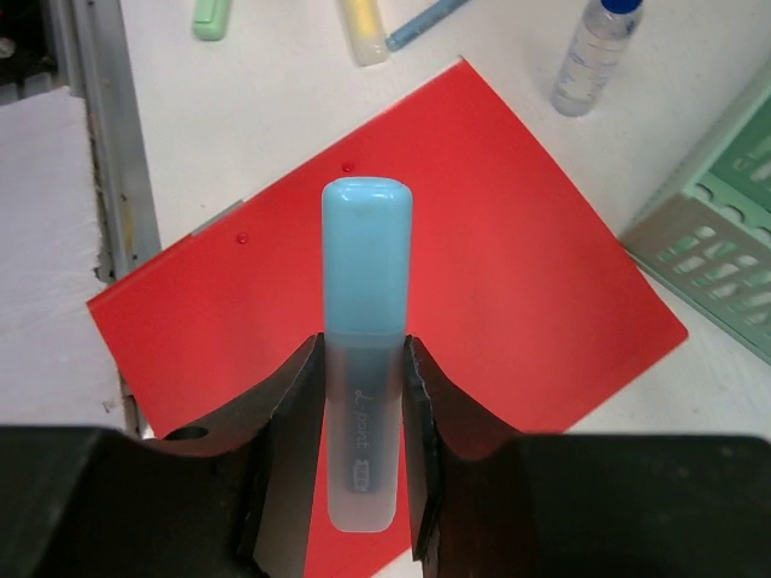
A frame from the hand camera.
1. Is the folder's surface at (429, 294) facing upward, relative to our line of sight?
yes
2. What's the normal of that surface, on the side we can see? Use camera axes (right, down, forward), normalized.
x=-0.05, y=-0.18, z=-0.98
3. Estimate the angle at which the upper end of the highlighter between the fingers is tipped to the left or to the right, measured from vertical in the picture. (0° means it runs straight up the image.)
to the right by 1 degree
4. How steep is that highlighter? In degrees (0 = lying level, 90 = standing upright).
34 degrees
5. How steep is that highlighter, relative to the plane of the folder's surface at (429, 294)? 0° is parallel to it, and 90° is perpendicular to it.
31 degrees
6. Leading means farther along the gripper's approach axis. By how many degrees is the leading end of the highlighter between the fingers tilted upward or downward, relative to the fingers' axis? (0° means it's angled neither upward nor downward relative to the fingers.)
upward by 61 degrees
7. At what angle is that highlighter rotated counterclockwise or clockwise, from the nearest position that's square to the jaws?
clockwise by 2 degrees
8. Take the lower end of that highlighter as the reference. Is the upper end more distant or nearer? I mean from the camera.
nearer
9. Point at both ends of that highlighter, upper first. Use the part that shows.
(368, 177) and (359, 532)
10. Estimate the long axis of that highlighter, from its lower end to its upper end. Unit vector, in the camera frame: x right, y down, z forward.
x=0.04, y=-0.93, z=-0.35
